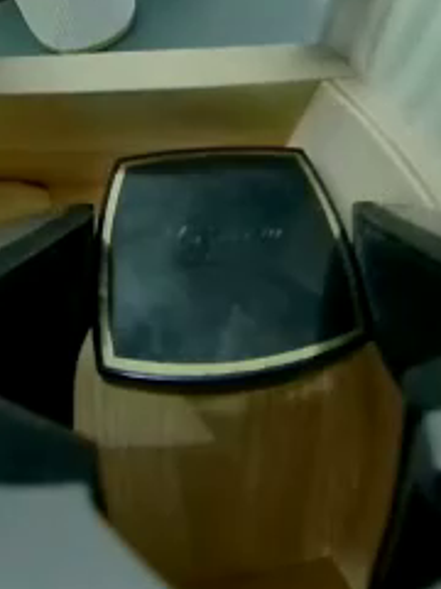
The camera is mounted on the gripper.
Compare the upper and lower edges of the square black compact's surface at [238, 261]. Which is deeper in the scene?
The upper edge.
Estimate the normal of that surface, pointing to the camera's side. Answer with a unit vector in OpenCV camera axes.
x=0.03, y=-0.26, z=-0.97
